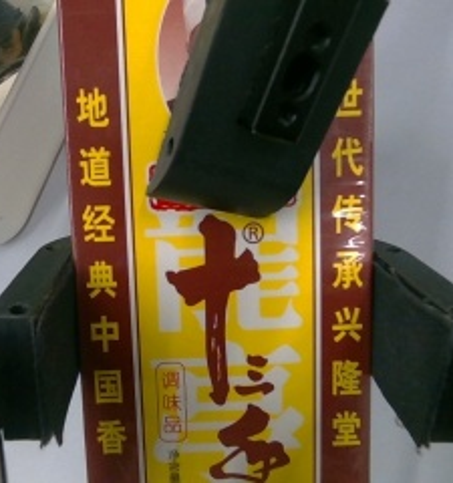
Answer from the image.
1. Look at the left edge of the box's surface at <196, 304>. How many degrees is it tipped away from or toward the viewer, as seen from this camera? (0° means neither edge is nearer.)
3 degrees toward
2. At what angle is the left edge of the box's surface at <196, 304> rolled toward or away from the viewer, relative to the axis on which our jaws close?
0 degrees
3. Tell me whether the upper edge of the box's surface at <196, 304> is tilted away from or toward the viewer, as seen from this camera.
toward
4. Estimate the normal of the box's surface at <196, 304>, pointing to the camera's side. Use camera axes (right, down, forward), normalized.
(0.12, 0.08, -0.99)
